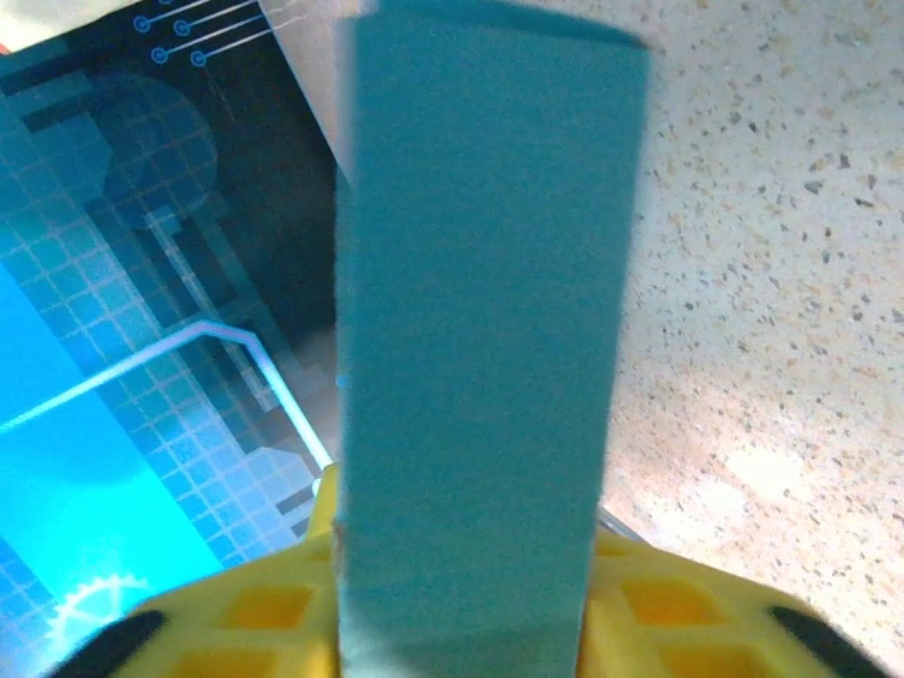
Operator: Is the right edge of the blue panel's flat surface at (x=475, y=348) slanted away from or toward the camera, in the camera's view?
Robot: Away.
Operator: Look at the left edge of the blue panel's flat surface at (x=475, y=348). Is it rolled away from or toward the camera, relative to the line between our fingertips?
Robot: Toward.
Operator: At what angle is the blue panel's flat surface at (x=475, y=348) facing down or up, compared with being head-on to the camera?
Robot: Down by 15°.
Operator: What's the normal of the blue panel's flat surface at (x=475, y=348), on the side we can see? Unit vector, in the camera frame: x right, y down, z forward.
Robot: [0.20, 0.24, -0.95]
